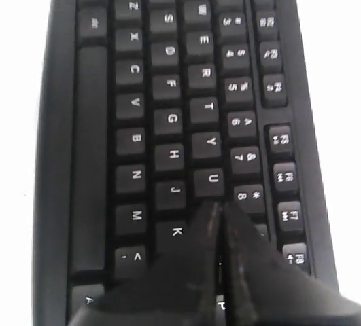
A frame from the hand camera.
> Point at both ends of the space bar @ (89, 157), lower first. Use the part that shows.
(86, 271) and (91, 45)
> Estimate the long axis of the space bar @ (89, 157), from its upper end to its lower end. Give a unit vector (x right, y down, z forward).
(0.05, 0.97, -0.22)
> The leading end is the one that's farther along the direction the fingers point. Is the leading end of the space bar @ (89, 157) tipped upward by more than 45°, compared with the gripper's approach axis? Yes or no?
yes
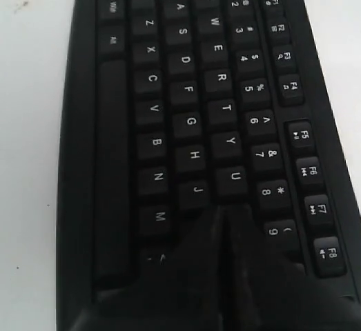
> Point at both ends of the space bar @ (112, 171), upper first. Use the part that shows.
(111, 59) and (111, 286)
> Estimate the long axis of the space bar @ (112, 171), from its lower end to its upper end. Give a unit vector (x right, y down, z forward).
(-0.08, -0.94, 0.33)
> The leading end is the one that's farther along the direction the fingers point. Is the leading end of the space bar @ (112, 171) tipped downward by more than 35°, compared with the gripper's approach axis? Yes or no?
no
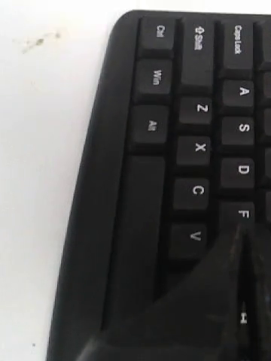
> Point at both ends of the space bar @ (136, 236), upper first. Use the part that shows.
(144, 155) and (127, 327)
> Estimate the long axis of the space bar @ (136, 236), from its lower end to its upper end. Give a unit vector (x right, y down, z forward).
(0.08, -0.95, 0.29)
